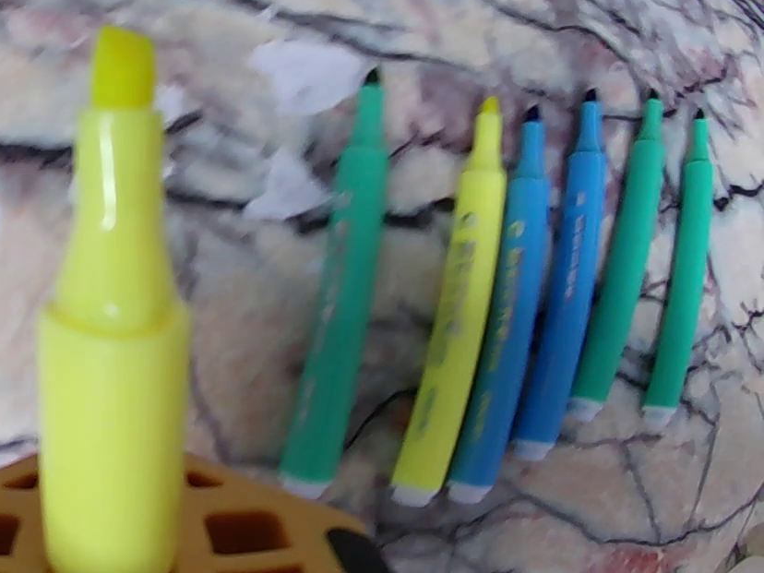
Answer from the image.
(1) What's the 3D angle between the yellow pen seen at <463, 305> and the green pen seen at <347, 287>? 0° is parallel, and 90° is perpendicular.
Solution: 4 deg.
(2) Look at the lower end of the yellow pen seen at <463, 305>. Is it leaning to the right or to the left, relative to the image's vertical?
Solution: Left.
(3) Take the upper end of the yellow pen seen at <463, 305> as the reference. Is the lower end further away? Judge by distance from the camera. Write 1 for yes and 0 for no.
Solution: 0
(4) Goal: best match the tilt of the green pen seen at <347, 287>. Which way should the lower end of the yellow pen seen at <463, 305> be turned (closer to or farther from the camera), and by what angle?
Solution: Turn it 2 deg farther from the camera.
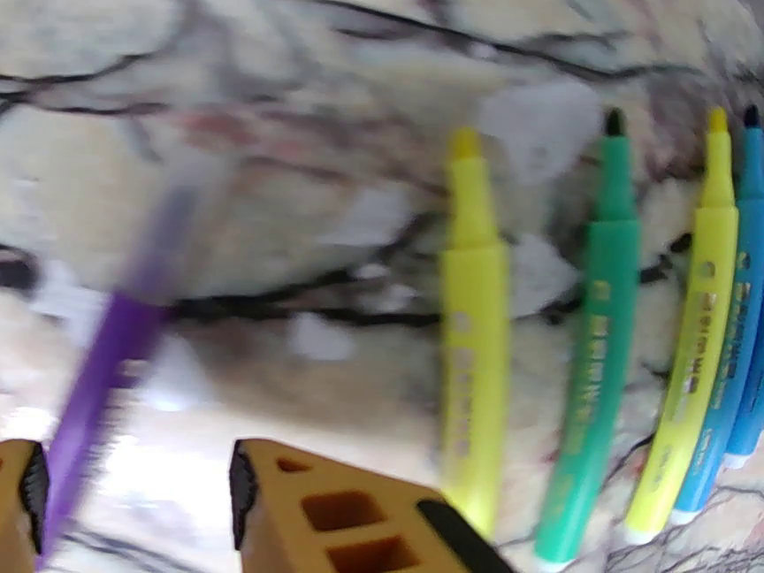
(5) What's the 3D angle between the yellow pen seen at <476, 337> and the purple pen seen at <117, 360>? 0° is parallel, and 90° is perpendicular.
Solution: 26 deg.
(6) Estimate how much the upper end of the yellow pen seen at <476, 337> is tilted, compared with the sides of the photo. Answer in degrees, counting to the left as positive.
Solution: 1
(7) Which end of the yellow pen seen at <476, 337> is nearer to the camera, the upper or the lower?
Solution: Upper.
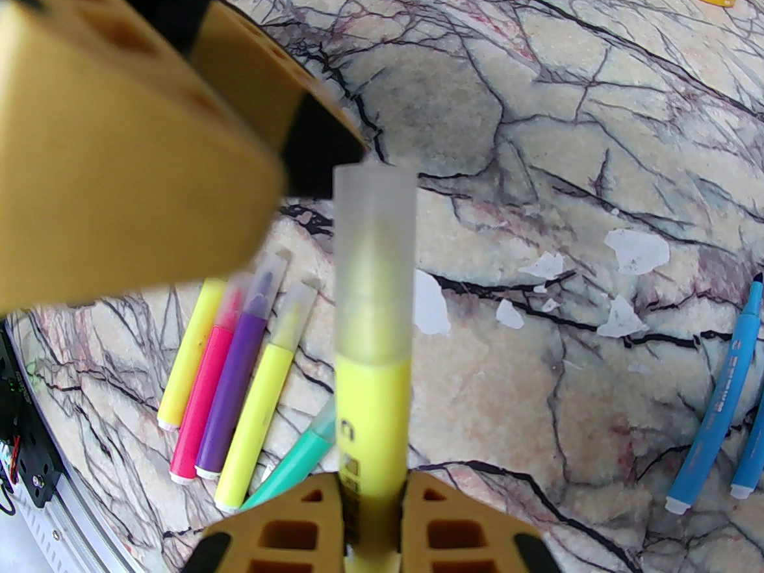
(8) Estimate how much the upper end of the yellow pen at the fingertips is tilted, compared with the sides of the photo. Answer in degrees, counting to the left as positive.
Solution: -1
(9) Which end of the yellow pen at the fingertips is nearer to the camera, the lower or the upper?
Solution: Upper.
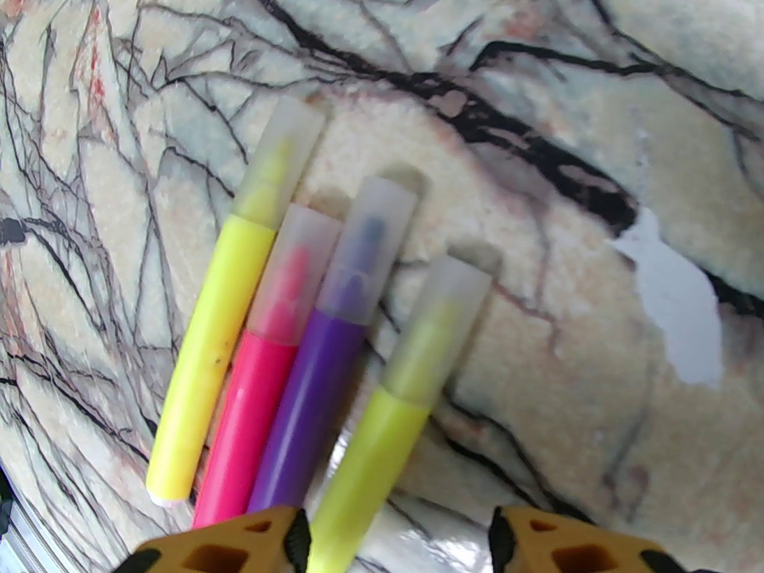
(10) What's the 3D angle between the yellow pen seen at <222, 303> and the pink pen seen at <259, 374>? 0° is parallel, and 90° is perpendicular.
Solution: 2 deg.
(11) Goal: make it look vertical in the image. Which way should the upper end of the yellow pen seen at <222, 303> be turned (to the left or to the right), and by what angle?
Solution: Turn it 19 deg left.
